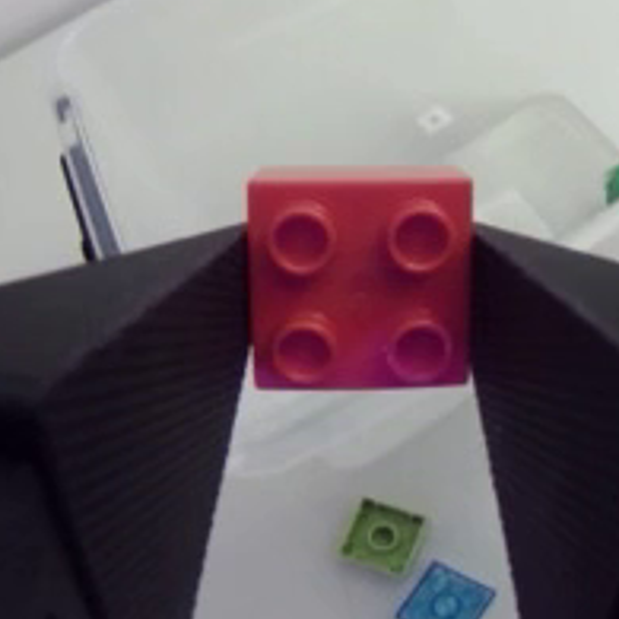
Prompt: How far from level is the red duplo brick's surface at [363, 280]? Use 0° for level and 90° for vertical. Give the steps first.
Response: Normal (right, down, forward): x=-0.03, y=0.26, z=-0.96
Up: x=-0.20, y=-0.39, z=-0.90
Result: 40 degrees.

